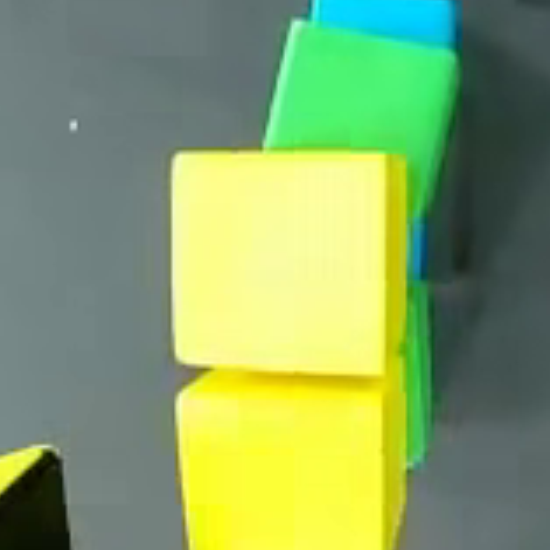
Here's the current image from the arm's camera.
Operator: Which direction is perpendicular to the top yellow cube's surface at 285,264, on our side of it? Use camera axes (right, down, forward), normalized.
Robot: x=-0.28, y=0.13, z=-0.95
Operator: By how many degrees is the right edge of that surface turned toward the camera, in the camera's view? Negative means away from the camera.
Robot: 15
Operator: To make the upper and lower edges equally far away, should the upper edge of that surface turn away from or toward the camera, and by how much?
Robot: Turn it away from the camera by 7°.
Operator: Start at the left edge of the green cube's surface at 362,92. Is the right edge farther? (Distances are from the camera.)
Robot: No.
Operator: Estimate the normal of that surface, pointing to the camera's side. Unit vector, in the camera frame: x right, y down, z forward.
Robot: x=-0.28, y=0.15, z=-0.95
